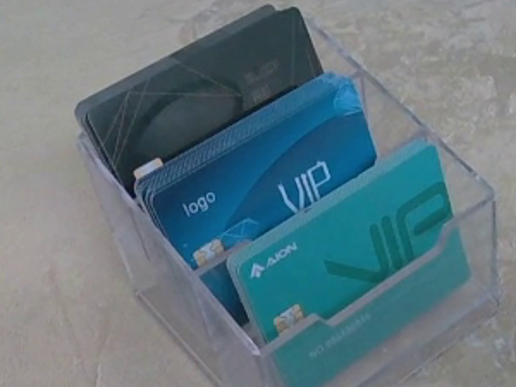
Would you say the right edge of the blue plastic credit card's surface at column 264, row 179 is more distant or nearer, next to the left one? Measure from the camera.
more distant
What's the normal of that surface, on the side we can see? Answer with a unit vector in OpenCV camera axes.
x=0.49, y=-0.01, z=-0.87
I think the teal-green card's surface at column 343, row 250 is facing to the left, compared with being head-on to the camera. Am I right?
no
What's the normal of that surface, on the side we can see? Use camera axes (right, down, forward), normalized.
x=0.51, y=0.05, z=-0.86
